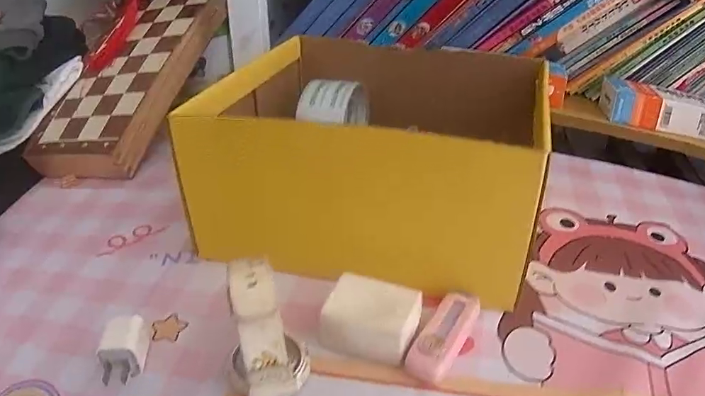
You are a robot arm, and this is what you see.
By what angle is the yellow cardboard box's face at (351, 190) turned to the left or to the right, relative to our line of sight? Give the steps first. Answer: Normal (right, down, forward): (-0.30, 0.51, -0.81)
Result: 20 deg to the left
